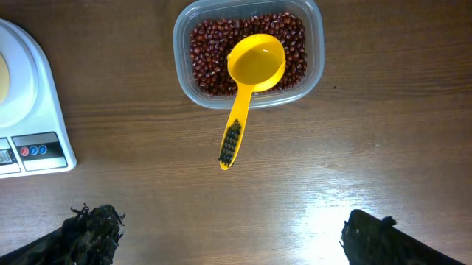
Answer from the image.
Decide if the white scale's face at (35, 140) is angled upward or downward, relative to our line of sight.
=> Down.
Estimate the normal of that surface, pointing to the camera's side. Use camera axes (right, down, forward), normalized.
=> [-0.02, 0.28, -0.96]
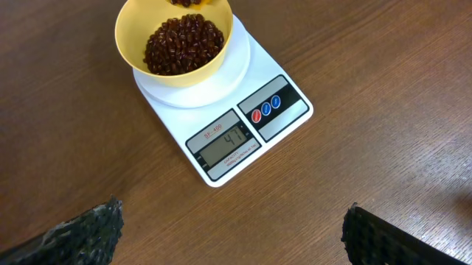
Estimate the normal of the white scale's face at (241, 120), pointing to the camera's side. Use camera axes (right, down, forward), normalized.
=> [0.03, -0.21, -0.98]
